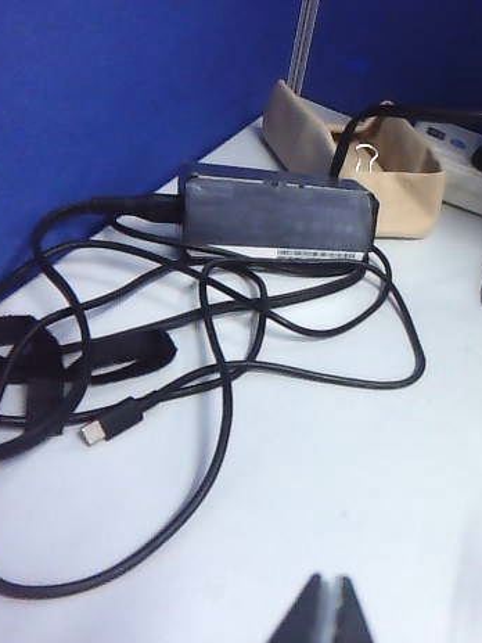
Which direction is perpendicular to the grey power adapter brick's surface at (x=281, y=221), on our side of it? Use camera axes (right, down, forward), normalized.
(0.12, 0.47, -0.87)
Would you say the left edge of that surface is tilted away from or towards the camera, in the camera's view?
Towards.
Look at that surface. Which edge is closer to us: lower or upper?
Upper.
